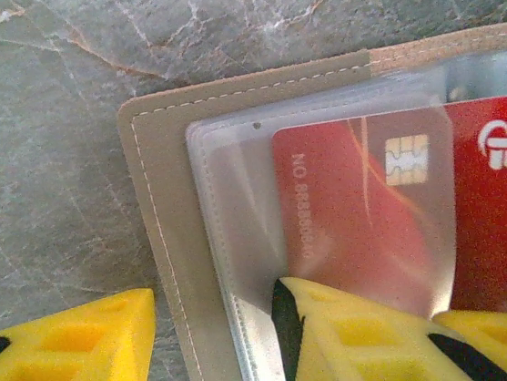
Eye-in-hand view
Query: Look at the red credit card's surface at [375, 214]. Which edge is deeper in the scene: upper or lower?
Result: Lower.
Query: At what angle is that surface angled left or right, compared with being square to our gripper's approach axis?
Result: 2 degrees left.
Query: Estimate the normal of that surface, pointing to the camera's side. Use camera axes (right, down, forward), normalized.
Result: (0.06, 0.35, -0.93)
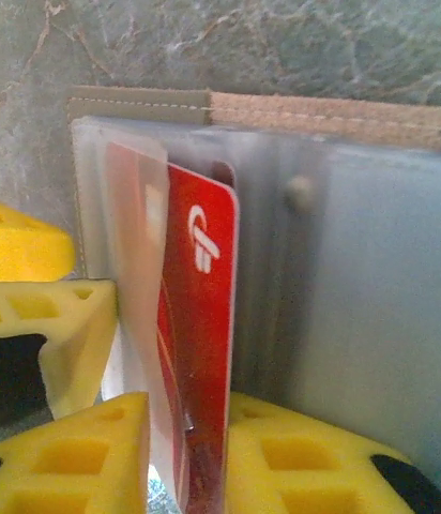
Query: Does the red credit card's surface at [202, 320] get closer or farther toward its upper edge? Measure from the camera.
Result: Closer.
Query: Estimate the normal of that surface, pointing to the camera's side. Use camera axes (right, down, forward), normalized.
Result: (-0.81, 0.19, -0.55)
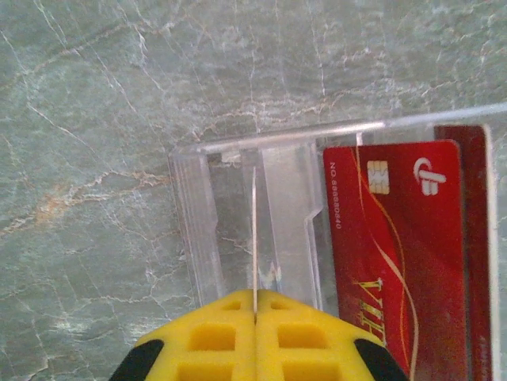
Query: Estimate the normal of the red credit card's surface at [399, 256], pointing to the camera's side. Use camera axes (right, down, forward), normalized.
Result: (-0.92, 0.17, -0.35)
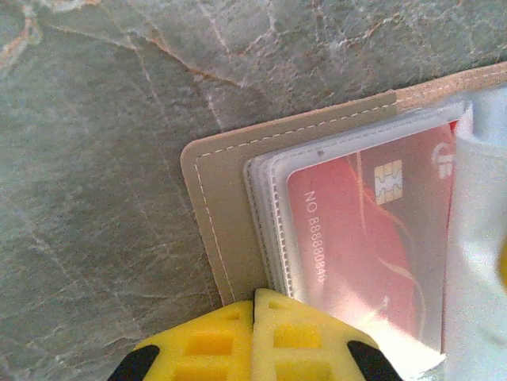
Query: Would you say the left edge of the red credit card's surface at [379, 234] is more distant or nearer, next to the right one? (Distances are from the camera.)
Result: Nearer.
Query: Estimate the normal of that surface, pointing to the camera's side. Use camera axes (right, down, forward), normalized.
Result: (0.29, 0.30, -0.91)
